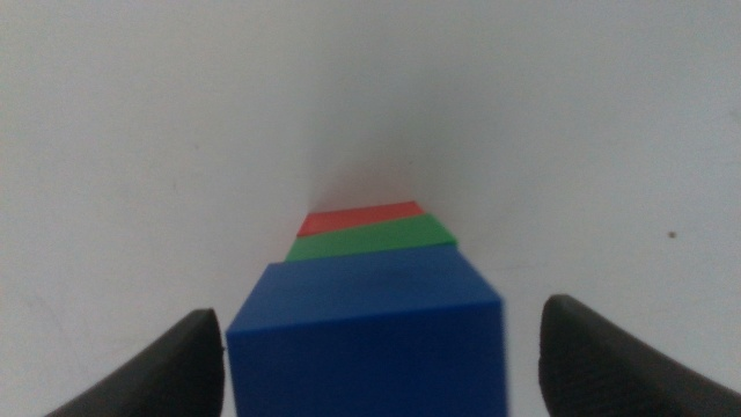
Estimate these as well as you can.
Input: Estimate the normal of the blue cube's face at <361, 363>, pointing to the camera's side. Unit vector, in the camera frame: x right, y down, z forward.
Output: (0.09, 0.12, -0.99)
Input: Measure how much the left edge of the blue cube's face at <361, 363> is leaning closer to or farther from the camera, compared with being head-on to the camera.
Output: Closer to the camera by 5 degrees
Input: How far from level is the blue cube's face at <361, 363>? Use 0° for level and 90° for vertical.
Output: 3 degrees
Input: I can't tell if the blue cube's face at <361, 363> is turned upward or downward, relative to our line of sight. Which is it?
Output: Downward
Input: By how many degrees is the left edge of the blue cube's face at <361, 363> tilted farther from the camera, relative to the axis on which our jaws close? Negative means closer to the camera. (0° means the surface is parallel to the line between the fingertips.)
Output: -5
